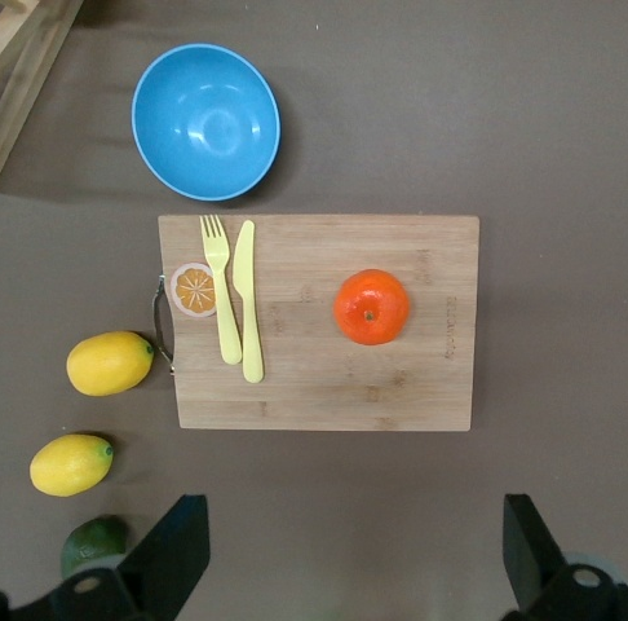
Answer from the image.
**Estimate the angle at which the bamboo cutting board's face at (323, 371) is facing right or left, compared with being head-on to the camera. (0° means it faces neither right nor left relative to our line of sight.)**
Left by 8 deg

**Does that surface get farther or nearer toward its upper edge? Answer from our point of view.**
Nearer

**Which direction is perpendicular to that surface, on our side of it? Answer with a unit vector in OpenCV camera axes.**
[-0.15, 0.23, -0.96]

